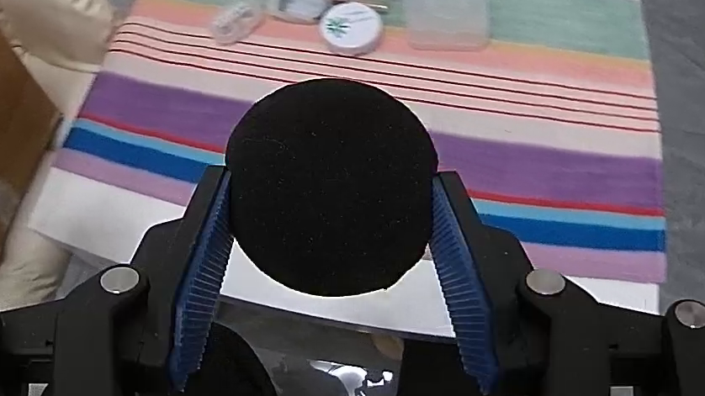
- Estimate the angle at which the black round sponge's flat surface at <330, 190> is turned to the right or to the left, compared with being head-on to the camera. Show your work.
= Normal (right, down, forward): [0.00, -0.11, -0.99]
Result: 2° to the left
